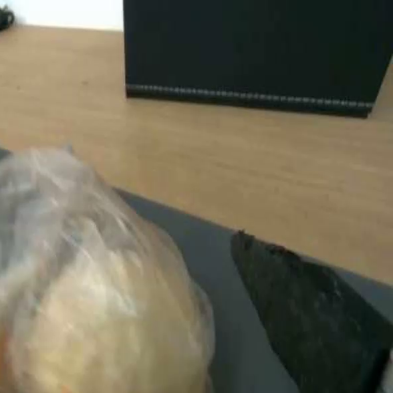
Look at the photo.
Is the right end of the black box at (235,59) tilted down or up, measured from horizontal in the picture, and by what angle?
Down by 3°
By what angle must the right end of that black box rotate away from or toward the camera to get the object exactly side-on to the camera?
Turn it away from the camera by 2°
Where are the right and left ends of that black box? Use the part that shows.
(388,66) and (120,53)
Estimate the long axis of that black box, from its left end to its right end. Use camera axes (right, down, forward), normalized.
[0.98, 0.18, -0.07]
